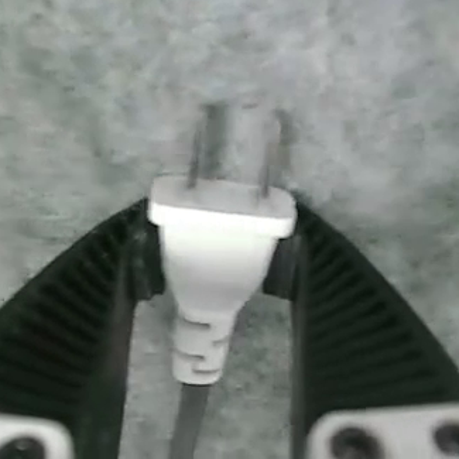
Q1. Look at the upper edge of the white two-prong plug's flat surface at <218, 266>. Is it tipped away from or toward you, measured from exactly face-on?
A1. toward

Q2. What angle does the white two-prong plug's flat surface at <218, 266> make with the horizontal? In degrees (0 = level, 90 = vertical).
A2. 4°

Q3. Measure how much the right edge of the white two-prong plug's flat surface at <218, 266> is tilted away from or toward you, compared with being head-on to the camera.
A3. toward by 5°

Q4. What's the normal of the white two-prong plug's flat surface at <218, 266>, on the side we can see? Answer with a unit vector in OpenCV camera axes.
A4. [-0.06, 0.59, -0.81]

